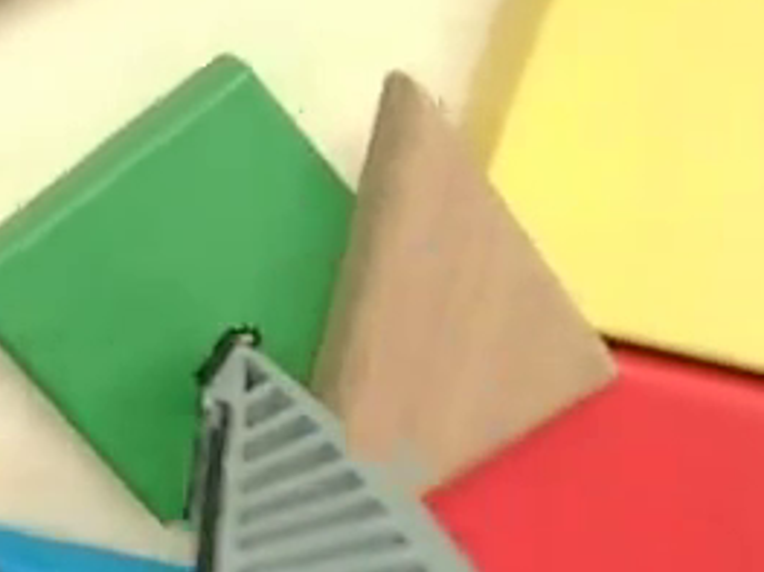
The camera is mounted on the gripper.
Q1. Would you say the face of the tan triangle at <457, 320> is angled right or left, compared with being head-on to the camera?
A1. Right.

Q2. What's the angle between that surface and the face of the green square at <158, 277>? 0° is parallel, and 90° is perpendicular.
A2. 2 degrees.

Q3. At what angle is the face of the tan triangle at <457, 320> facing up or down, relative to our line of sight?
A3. 18 degrees down.

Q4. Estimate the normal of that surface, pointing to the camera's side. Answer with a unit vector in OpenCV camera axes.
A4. (0.35, 0.26, -0.90)

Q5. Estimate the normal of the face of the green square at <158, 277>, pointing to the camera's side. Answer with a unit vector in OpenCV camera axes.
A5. (0.32, 0.28, -0.90)

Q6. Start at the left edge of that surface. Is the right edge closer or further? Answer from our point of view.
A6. Further.

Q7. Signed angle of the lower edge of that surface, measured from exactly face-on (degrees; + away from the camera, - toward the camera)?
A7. 16

